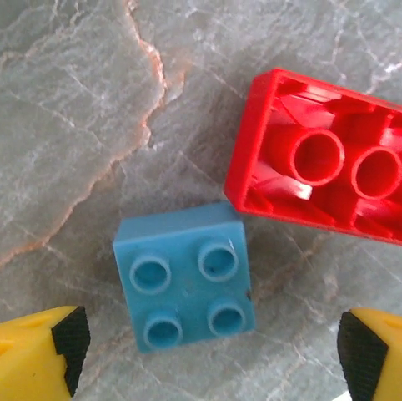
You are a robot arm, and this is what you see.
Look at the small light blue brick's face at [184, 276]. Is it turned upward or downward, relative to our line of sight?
down
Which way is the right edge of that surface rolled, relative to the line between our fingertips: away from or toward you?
away
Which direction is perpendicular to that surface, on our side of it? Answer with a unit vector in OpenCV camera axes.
[0.11, 0.24, -0.97]
